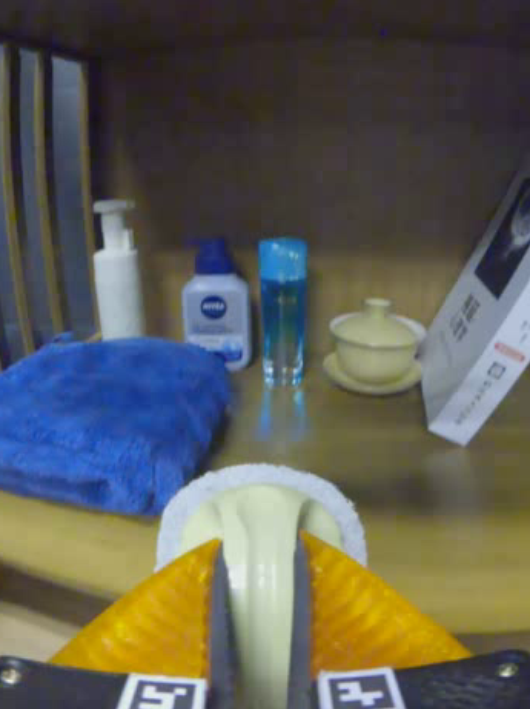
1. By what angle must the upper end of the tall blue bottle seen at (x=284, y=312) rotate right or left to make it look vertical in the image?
0 degrees
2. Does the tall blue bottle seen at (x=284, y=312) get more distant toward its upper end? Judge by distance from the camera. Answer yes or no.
no
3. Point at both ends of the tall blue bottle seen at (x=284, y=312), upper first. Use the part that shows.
(x=283, y=237) and (x=284, y=388)
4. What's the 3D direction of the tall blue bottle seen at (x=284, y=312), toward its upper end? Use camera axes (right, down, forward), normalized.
x=-0.02, y=-0.89, z=-0.46
